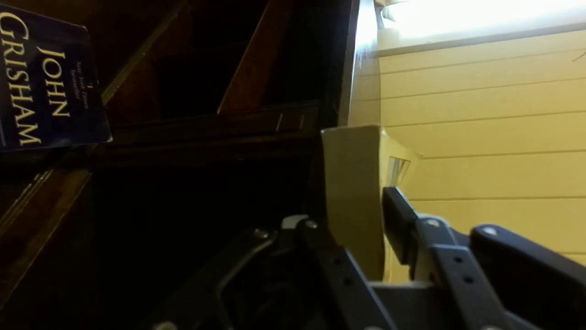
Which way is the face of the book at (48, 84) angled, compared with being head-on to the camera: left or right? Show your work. Normal (right, down, forward): [0.95, -0.07, -0.32]
Result: Right
